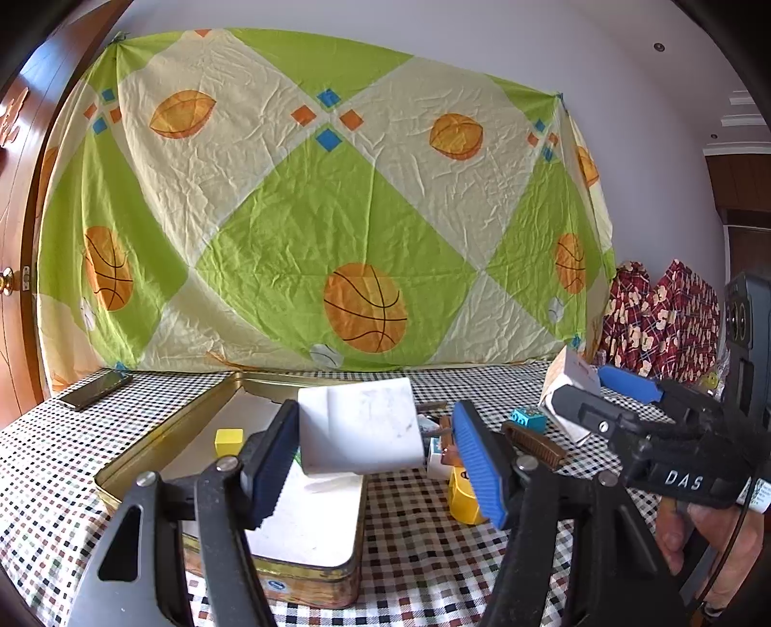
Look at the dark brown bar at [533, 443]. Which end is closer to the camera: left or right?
The right end.

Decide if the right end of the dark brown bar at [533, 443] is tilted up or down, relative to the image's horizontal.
Down.

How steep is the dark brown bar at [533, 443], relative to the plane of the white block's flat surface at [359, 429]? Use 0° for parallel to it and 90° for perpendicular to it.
44 deg.

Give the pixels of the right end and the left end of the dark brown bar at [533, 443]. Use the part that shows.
[564, 462] and [501, 424]

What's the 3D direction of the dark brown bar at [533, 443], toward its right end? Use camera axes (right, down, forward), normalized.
(0.40, 0.13, -0.91)

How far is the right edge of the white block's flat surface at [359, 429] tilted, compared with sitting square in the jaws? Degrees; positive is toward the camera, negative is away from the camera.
1

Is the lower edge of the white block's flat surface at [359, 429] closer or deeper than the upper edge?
Closer.

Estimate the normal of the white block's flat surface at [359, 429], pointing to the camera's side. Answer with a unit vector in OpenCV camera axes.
(0.03, -0.56, -0.83)

